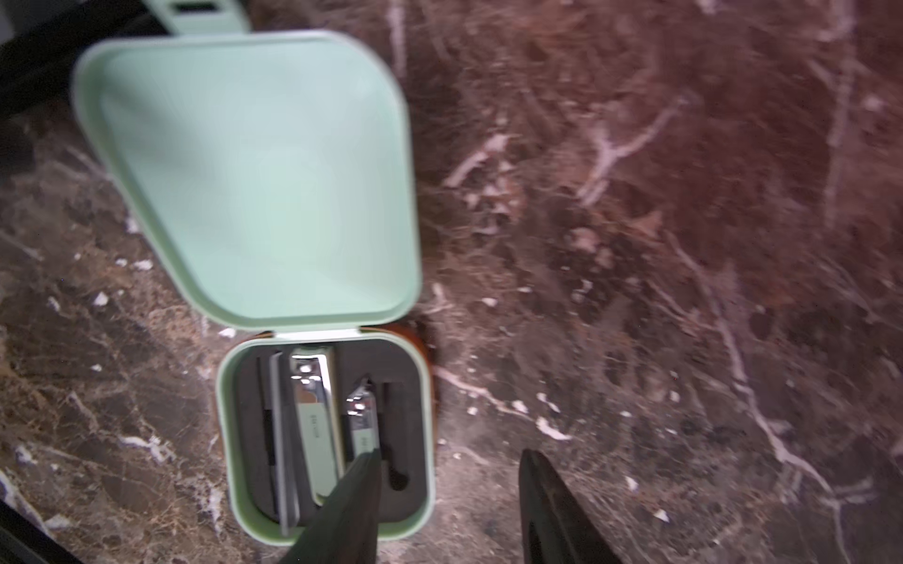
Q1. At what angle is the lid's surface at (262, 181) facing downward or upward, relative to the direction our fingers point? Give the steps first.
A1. Normal (right, down, forward): x=0.05, y=0.59, z=-0.80
Fingers: x=0.00, y=-0.43, z=0.90
Result: 11° down

